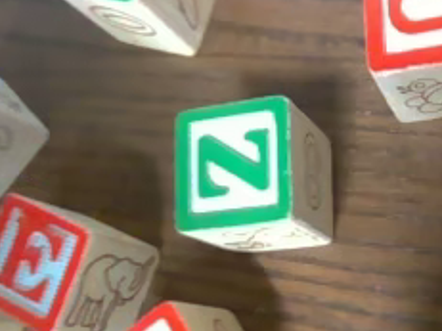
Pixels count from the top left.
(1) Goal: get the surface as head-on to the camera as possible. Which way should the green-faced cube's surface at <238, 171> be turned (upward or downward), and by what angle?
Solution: turn it down by 18°
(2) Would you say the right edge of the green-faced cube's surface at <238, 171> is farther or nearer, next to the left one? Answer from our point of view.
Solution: nearer
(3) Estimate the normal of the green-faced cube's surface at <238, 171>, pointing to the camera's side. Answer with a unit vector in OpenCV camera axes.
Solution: (-0.48, -0.28, -0.83)
